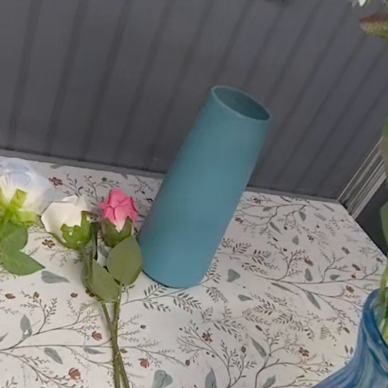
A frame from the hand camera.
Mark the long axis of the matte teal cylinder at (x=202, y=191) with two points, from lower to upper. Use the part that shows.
(x=160, y=282) and (x=247, y=93)
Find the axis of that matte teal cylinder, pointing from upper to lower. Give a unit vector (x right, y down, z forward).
[-0.39, 0.82, 0.42]
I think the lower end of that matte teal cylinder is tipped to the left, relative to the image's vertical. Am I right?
yes
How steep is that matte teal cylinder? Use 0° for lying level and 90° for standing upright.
87°
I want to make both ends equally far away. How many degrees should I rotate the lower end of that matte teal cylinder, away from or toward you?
turn it toward me by 25°
